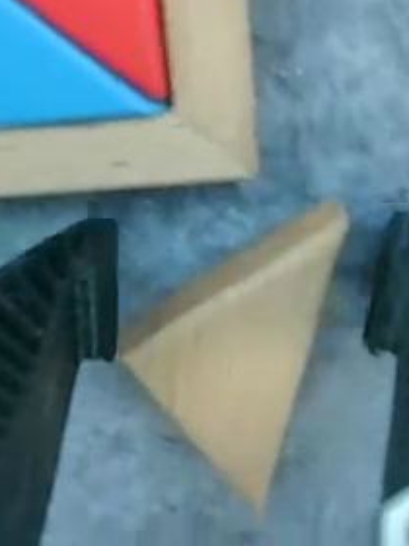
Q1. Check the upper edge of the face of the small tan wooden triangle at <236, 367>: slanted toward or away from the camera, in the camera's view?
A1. toward the camera

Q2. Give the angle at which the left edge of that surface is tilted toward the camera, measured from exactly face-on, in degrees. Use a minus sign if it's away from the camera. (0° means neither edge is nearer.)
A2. 0

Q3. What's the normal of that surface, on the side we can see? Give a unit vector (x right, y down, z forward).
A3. (-0.03, 0.52, -0.86)

